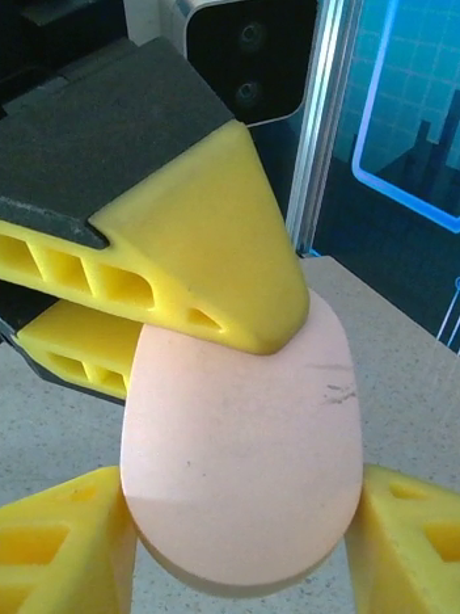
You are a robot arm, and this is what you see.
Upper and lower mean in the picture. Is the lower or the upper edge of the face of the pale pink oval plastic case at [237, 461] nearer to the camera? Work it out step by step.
Normal (right, down, forward): x=0.03, y=-0.49, z=-0.87
Result: lower

